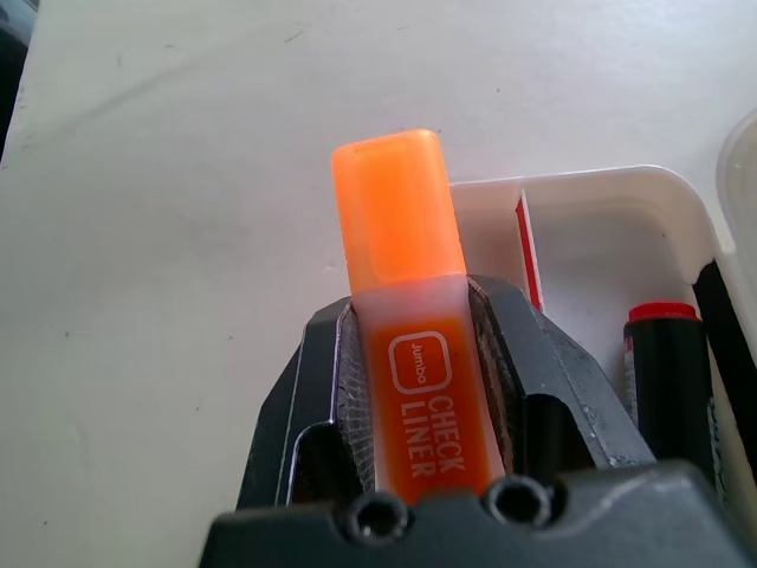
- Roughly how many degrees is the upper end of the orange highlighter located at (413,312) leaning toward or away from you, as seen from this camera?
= 7 deg away from me
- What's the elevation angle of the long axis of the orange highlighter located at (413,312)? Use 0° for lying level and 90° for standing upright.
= 15 deg
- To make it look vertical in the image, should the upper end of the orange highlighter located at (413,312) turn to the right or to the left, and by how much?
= turn it 10 deg to the right
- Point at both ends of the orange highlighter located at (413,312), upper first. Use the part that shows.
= (382,136) and (445,498)
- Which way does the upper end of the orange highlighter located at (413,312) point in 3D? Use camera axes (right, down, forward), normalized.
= (-0.16, -0.97, 0.18)
